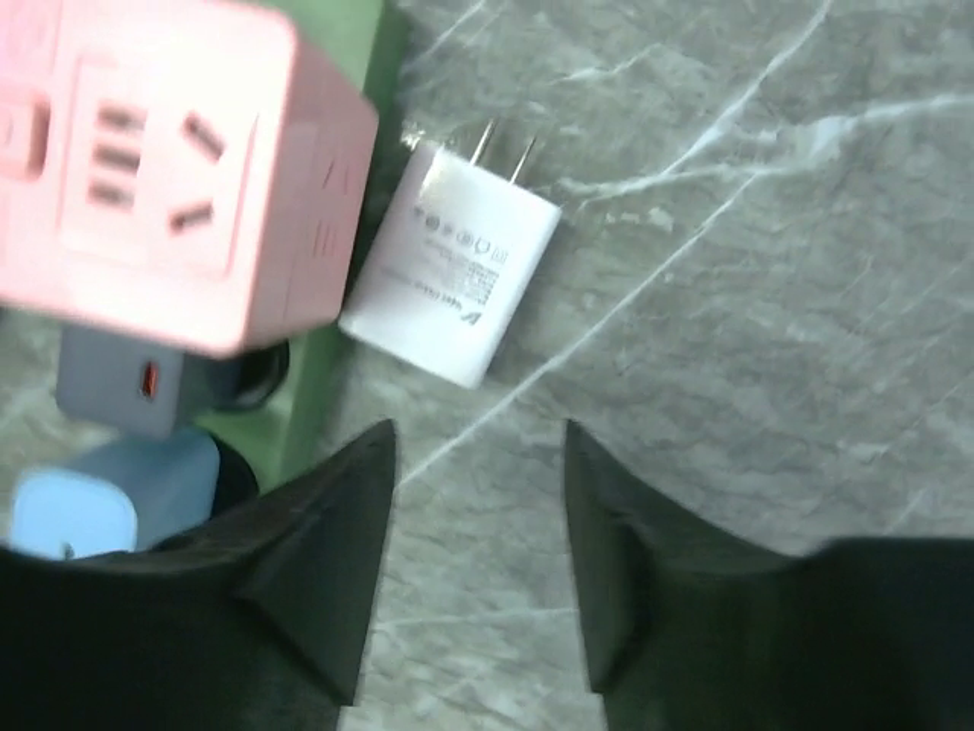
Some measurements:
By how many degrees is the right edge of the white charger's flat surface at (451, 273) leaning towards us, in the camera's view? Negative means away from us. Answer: 5
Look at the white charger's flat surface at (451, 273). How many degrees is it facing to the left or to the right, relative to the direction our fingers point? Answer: 0°
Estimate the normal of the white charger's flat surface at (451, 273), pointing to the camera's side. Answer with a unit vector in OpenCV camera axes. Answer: (-0.03, 0.15, -0.99)
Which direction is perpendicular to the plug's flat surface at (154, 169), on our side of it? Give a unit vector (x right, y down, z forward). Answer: (-0.03, 0.20, -0.98)
